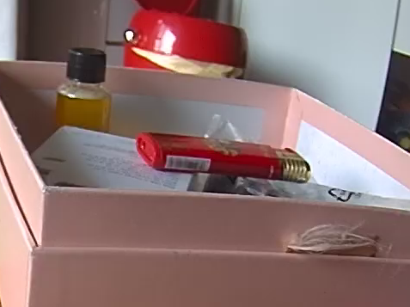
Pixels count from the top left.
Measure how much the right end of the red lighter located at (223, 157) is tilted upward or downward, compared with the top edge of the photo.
6° downward
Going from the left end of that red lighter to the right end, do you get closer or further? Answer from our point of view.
further
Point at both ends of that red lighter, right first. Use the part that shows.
(310, 168) and (135, 149)
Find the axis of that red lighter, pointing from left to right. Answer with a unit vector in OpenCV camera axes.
[0.90, 0.07, 0.44]
